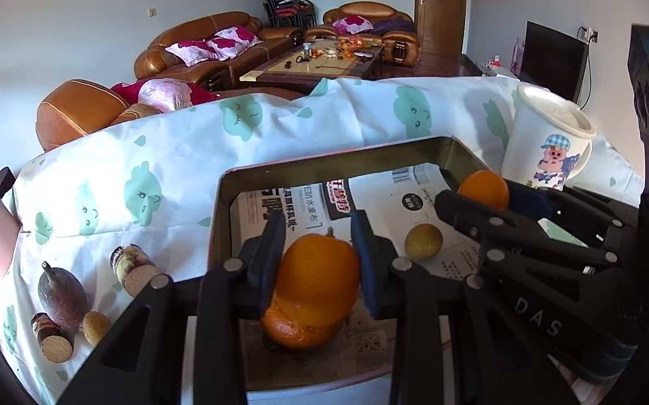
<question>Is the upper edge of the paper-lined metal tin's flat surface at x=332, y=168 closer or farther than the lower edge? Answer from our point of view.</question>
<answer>Closer.</answer>
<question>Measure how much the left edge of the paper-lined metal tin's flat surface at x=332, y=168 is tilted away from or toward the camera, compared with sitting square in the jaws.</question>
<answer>12° toward the camera.</answer>
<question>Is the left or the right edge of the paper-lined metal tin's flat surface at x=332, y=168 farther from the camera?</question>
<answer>The right edge.</answer>
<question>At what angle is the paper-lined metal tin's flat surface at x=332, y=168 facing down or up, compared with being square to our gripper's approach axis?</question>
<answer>26° down.</answer>
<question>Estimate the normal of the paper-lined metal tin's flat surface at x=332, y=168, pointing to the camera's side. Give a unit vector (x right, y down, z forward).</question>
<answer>(0.23, 0.78, -0.58)</answer>
